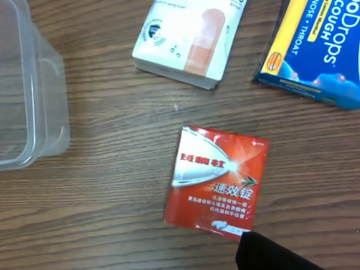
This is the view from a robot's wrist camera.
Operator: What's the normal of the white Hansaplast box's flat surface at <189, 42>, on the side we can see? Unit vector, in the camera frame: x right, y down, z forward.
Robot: (0.01, 0.02, -1.00)
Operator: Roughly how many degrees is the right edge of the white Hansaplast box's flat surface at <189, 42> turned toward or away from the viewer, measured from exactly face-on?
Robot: 2 degrees away
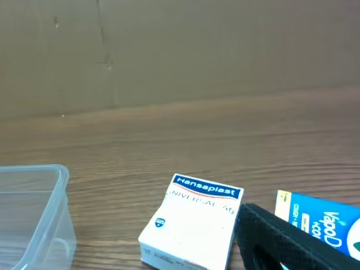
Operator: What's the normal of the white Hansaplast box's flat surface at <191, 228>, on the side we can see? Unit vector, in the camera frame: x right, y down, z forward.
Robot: (-0.06, -0.82, -0.57)
